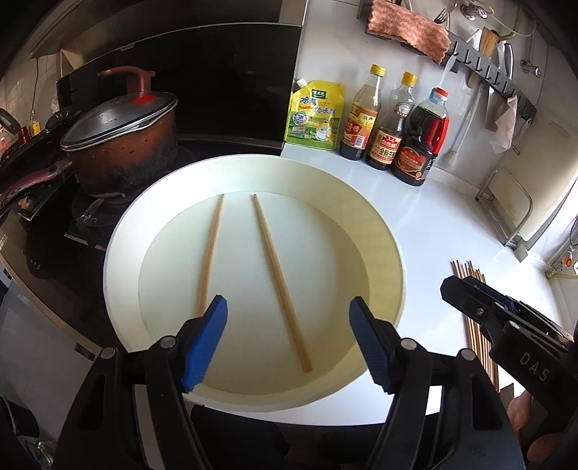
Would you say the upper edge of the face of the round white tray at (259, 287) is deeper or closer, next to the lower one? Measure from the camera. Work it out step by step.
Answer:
Normal (right, down, forward): [0.15, -0.67, -0.73]
Result: deeper
